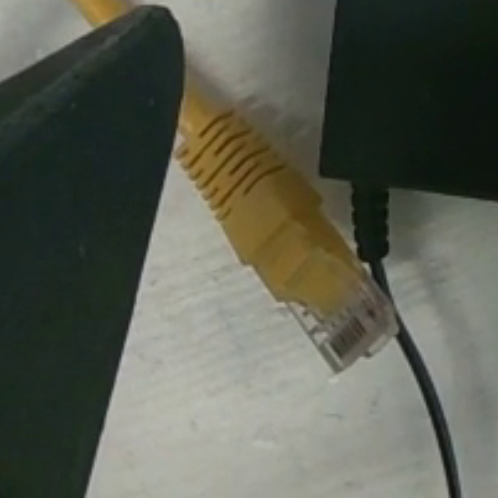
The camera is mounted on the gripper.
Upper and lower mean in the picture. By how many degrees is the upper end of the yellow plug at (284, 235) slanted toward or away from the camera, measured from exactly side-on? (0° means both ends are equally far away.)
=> 9° away
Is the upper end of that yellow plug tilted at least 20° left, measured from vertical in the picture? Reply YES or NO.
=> YES
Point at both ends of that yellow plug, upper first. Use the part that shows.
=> (200, 119) and (371, 354)
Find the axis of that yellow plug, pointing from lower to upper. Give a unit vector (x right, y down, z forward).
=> (-0.59, -0.79, 0.16)
